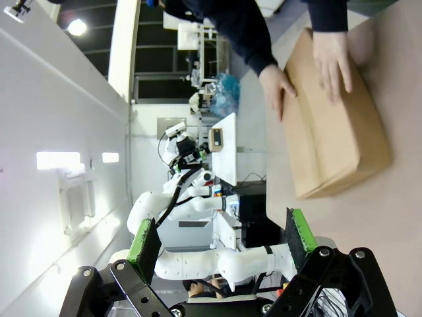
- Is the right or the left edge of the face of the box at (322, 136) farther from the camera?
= left
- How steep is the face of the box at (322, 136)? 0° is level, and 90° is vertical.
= 1 degree
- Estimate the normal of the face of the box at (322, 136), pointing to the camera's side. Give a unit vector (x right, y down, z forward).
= (-0.99, 0.02, -0.16)
